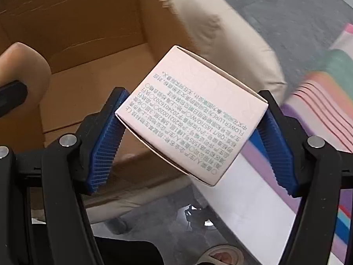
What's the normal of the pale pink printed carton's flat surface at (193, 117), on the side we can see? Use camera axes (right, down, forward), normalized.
[-0.07, -0.20, -0.98]

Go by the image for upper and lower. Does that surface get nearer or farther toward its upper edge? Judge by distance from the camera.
Farther.

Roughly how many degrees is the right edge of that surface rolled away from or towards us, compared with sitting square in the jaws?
1 deg towards.

